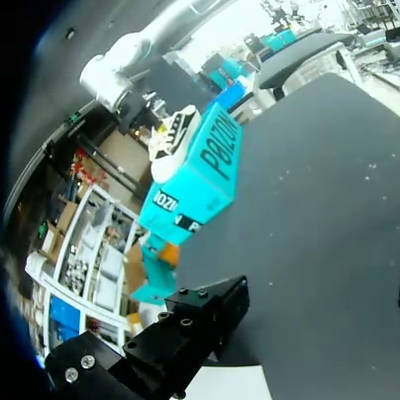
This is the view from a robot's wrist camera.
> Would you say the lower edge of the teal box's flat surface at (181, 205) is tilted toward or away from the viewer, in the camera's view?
away
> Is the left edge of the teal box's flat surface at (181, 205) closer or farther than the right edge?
farther
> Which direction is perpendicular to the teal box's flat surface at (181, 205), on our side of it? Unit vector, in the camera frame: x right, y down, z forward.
(-0.15, 0.68, -0.71)
